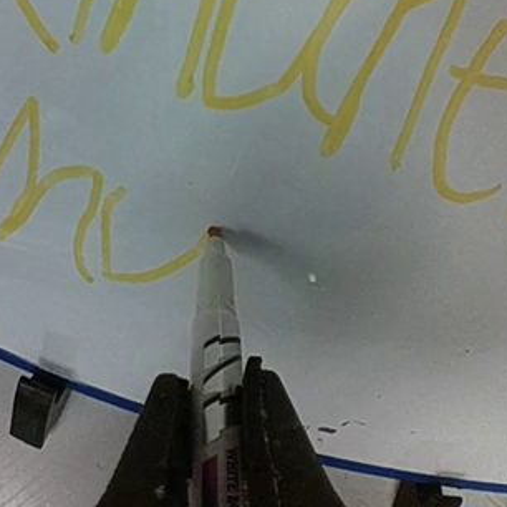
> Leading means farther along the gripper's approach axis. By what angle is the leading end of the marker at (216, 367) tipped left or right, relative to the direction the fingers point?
0 deg.
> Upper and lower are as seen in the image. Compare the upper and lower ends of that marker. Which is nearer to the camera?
Lower.
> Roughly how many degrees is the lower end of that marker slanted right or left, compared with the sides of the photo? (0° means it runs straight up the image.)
0 deg.
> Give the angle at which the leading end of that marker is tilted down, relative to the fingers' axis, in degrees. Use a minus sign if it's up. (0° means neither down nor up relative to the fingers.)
7
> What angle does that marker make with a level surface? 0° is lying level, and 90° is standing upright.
38 deg.
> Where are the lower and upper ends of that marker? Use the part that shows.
(216, 506) and (216, 227)
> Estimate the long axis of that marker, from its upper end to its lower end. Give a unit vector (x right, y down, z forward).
(0.06, 0.55, -0.83)
